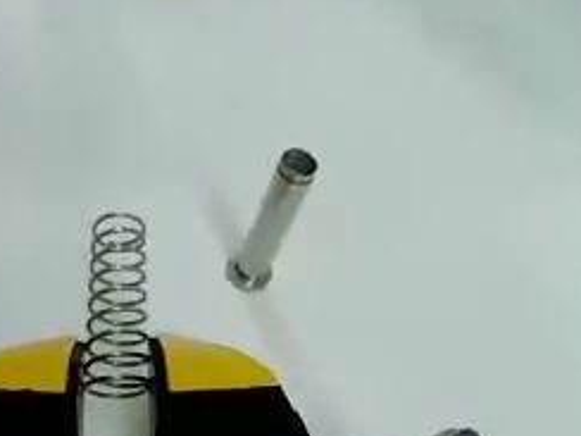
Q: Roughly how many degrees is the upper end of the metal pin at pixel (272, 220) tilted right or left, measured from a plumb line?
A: 0 degrees.
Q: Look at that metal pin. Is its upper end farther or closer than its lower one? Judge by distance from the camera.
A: Closer.
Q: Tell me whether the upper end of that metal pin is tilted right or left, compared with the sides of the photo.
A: Right.
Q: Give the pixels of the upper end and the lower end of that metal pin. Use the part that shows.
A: (302, 150) and (240, 288)
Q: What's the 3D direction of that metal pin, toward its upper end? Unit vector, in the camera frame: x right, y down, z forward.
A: [0.29, -0.62, -0.73]
